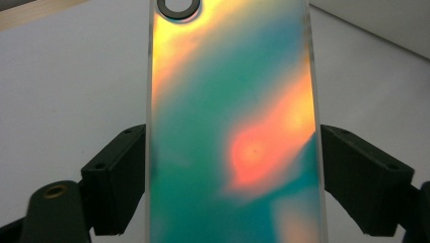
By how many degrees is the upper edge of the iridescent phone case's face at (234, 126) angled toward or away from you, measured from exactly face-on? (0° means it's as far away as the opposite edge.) Away by 7 degrees
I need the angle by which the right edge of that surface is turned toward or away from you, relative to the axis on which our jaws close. Away by 2 degrees
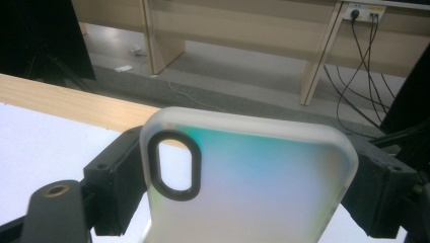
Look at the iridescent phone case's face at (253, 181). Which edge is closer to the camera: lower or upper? Upper
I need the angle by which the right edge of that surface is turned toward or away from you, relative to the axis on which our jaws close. Toward by 6 degrees
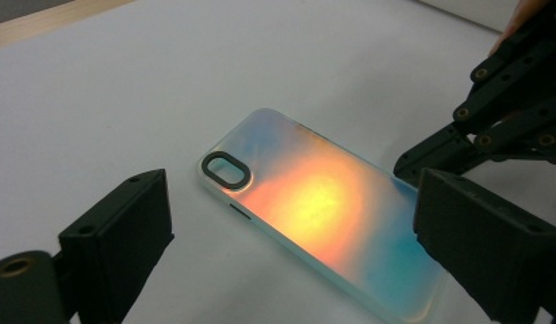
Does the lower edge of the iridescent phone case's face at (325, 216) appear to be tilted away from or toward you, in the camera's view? Toward
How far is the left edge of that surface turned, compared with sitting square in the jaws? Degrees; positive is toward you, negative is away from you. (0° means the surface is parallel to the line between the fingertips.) 1
